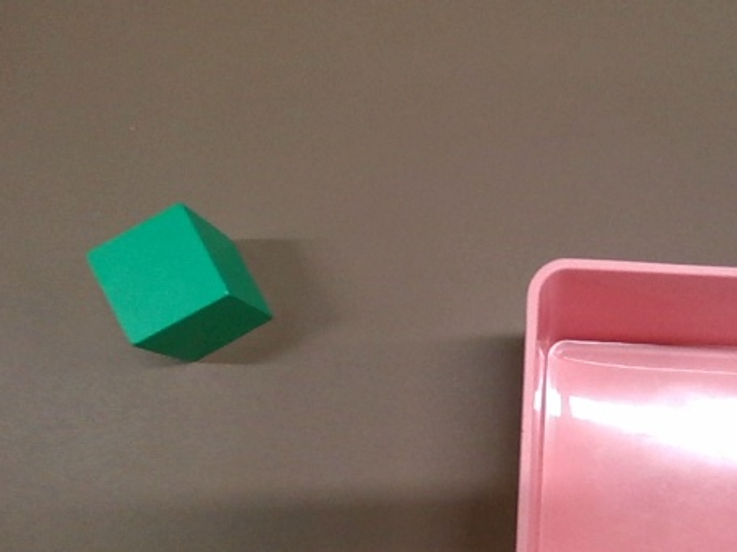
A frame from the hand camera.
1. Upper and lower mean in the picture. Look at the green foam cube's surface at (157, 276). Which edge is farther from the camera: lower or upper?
the upper edge
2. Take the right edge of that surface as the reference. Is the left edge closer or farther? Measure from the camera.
farther
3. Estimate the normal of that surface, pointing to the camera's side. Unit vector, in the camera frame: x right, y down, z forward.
x=-0.21, y=-0.25, z=-0.95
